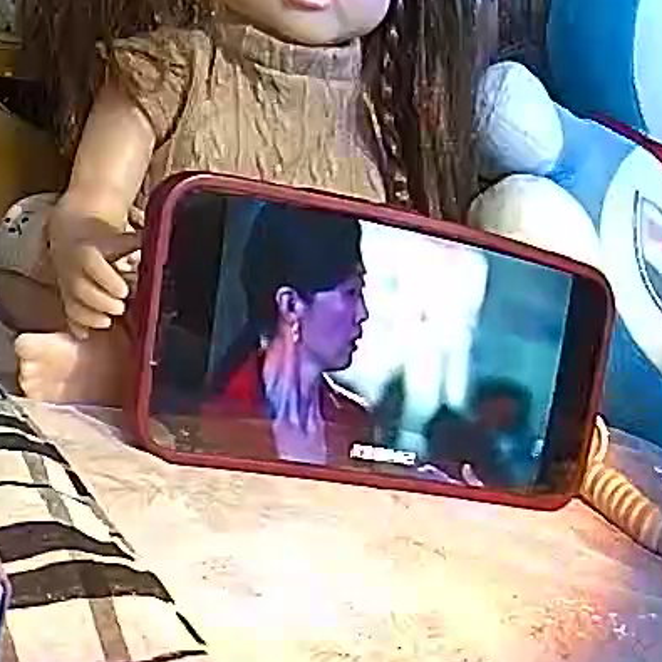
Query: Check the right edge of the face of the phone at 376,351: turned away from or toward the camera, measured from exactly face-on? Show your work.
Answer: Normal (right, down, forward): (0.48, 0.17, -0.86)
Result: Away from the camera.
